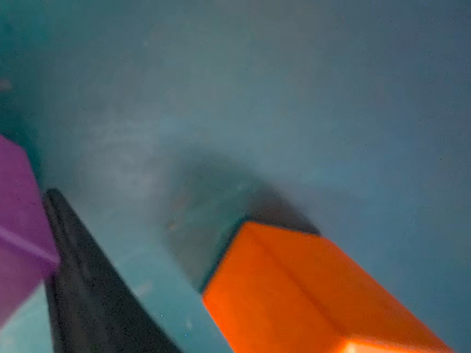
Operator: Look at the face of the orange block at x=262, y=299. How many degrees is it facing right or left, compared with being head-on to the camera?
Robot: Left by 43°.
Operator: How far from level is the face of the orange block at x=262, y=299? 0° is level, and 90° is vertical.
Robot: 90°.
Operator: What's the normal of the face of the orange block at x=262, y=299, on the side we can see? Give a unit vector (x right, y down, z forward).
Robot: x=-0.69, y=-0.04, z=-0.72
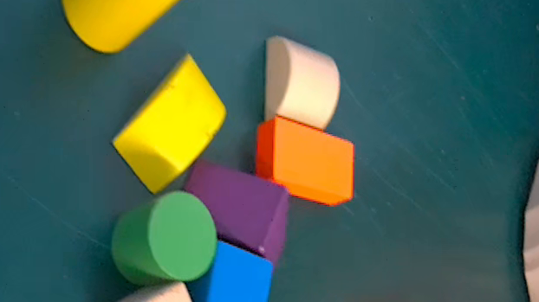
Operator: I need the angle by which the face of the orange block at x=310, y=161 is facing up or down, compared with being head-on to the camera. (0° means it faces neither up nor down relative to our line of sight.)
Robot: Up by 14°.
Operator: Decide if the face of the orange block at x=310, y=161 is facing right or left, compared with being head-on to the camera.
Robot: Right.
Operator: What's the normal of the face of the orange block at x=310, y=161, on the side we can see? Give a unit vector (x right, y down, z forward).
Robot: x=0.63, y=-0.20, z=-0.75
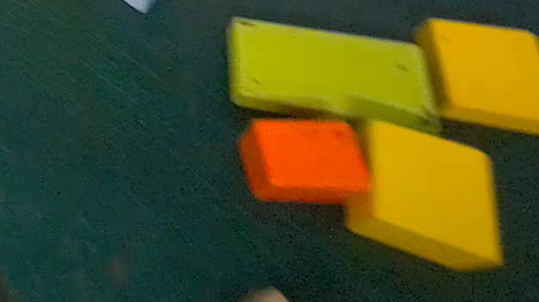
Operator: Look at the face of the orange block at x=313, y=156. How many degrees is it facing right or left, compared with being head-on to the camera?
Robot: Right by 17°.
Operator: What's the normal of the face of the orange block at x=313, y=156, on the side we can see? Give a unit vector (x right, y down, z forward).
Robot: x=0.24, y=-0.21, z=-0.95
